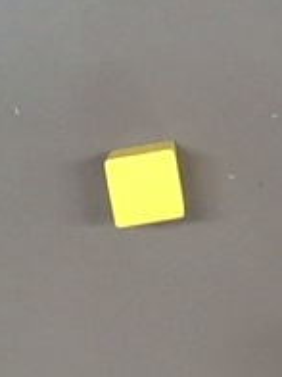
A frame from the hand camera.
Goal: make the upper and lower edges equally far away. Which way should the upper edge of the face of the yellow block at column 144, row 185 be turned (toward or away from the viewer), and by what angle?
Turn it 9 deg away from the viewer.
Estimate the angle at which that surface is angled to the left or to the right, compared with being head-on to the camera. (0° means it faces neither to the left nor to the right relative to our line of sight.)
2 deg left.
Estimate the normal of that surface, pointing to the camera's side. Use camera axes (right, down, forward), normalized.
(-0.04, 0.16, -0.99)
